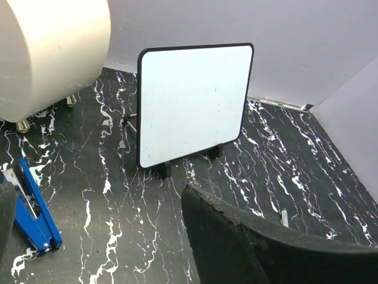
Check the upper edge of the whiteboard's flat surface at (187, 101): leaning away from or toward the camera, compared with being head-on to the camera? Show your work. Normal (right, down, forward): [0.72, 0.30, -0.62]
Result: Toward
